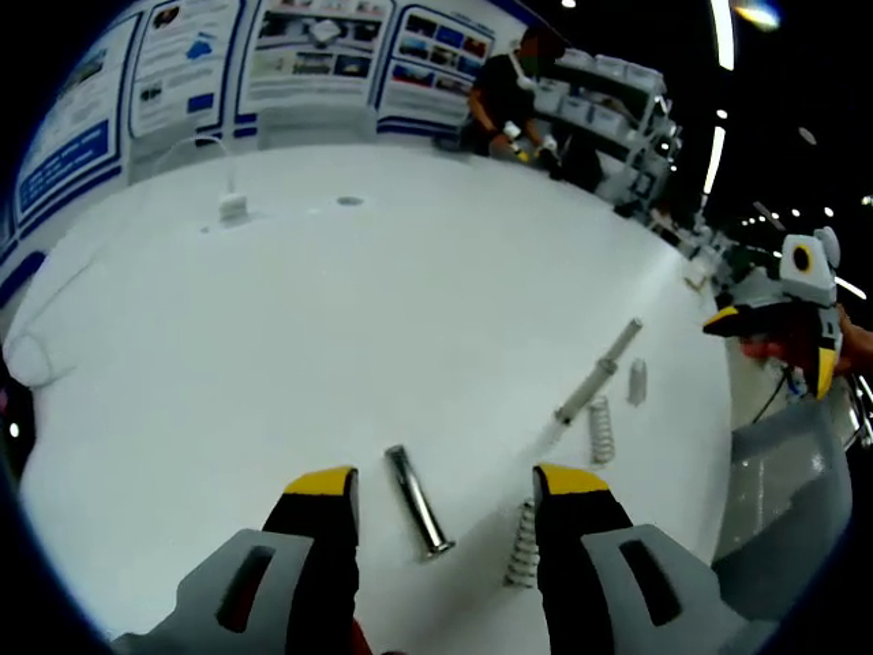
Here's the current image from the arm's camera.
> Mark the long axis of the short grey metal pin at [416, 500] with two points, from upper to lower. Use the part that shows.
[393, 445] and [441, 553]
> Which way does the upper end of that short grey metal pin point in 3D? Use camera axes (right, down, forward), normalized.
x=-0.39, y=-0.68, z=0.62
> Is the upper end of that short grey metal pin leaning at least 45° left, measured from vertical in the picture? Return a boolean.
False
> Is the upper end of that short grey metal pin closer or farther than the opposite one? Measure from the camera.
Farther.
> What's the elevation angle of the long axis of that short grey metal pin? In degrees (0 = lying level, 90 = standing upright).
0°.
